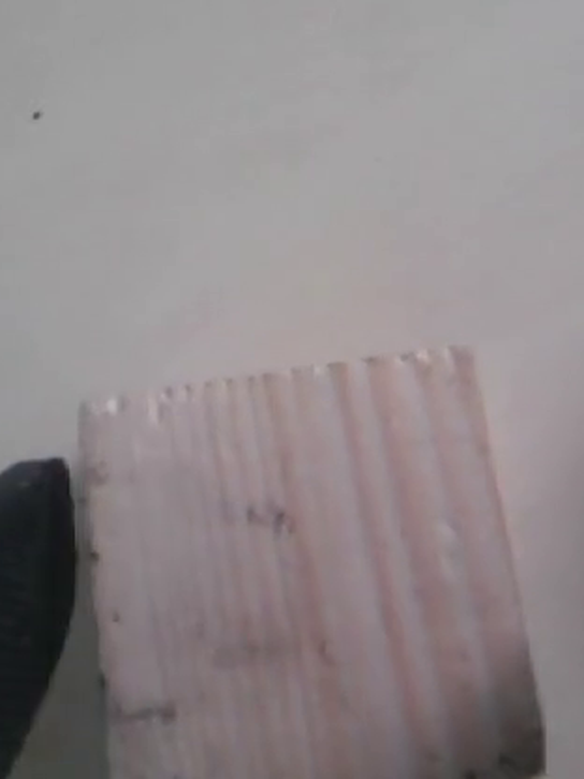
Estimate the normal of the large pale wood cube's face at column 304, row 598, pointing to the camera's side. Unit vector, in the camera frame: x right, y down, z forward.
(-0.04, -0.10, -0.99)
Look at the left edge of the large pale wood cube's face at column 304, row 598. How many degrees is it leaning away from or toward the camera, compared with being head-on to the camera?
away by 2 deg
